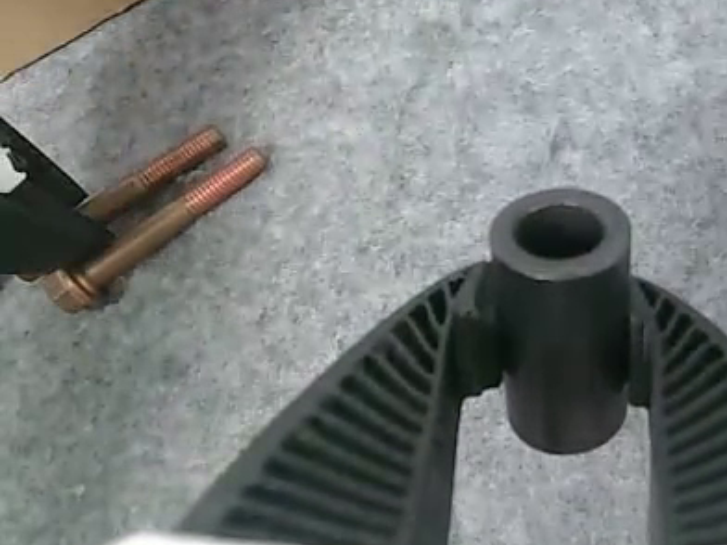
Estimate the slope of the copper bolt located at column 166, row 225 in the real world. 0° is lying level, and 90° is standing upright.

4 degrees.

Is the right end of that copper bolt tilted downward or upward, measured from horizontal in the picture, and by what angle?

Upward by 36 degrees.

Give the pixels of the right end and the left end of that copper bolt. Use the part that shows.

column 264, row 154 and column 58, row 304

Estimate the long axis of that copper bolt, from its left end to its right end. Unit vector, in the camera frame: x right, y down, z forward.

x=0.78, y=-0.63, z=-0.06

